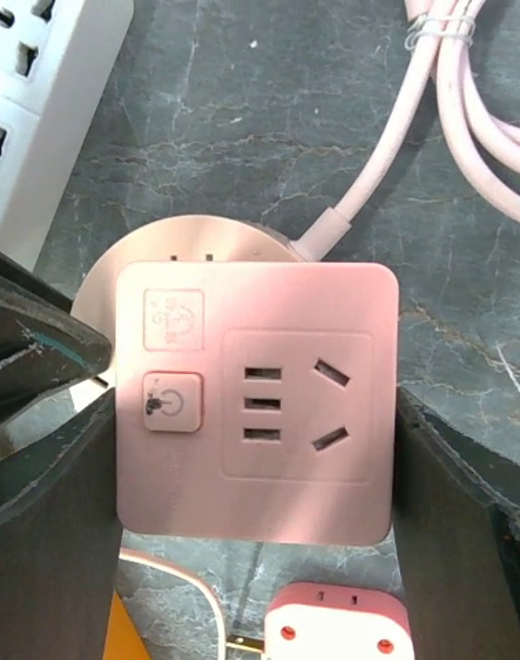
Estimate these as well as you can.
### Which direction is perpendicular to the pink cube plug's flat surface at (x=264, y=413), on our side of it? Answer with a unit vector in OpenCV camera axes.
(-0.12, 0.09, -0.99)

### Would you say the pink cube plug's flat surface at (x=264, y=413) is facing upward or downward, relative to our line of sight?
down

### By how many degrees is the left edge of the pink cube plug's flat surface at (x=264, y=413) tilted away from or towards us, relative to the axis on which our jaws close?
6 degrees away

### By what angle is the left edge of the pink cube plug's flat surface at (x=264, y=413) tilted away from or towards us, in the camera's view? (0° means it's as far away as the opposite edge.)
6 degrees away

